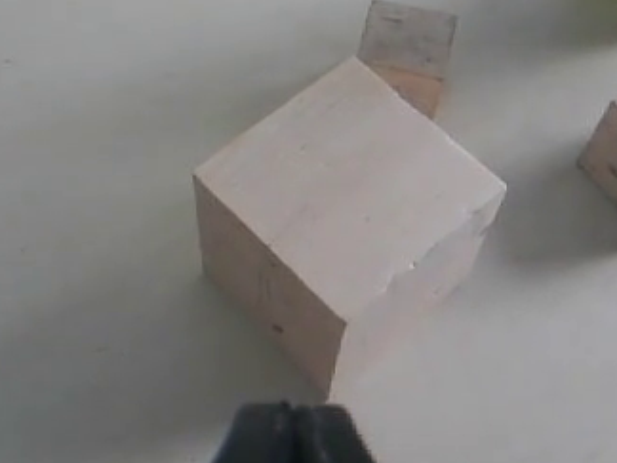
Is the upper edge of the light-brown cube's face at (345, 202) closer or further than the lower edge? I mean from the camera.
Further
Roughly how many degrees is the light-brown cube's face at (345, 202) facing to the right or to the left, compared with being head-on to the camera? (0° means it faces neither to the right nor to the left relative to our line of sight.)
To the right by 5°
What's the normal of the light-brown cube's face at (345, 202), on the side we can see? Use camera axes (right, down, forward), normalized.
[0.03, -0.49, -0.87]
